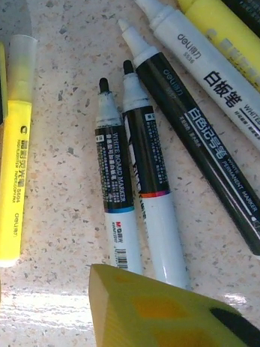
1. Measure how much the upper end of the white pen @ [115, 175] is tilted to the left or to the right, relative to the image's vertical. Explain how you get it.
Ends: upper [104, 78]; lower [126, 274]
Result: 7° left
